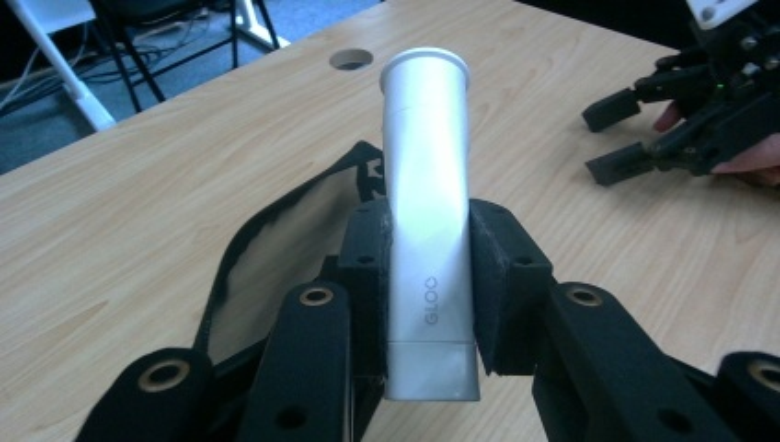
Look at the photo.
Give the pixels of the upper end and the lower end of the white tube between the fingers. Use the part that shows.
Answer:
column 420, row 48 and column 435, row 400
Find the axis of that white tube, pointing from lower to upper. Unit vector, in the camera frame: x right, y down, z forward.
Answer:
[-0.01, -0.94, 0.35]
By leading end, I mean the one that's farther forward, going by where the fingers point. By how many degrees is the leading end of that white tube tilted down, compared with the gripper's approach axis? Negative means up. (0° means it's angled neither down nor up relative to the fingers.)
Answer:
-52
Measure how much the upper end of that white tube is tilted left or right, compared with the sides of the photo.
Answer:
left by 2 degrees
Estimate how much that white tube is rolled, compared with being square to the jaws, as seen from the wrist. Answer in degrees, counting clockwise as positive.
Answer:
0
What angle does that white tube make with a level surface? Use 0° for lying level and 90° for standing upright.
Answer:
19 degrees
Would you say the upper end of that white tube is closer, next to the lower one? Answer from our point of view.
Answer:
no
